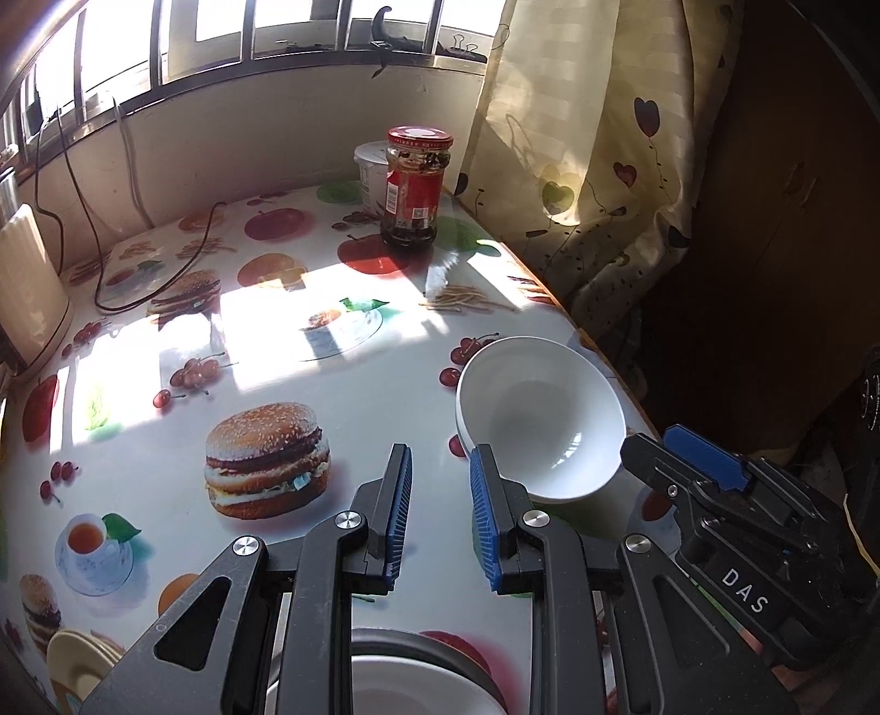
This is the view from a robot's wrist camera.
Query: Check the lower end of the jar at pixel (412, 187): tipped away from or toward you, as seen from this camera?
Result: away
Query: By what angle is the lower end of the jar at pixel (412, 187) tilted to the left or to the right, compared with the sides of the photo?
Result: 4 degrees left
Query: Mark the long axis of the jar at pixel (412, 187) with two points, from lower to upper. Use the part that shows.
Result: (409, 249) and (417, 126)
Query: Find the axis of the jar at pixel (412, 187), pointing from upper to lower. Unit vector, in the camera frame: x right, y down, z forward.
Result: (-0.10, 0.65, 0.75)
